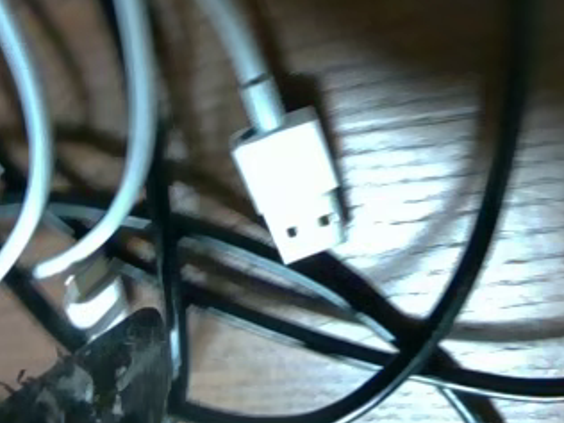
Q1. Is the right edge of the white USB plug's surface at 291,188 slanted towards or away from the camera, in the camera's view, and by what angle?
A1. 6° towards the camera

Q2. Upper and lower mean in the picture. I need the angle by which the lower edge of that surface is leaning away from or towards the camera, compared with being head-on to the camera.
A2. 27° away from the camera

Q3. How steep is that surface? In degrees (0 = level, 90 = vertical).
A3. 8°

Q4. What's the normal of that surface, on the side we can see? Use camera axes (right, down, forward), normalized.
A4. x=-0.11, y=0.49, z=-0.87

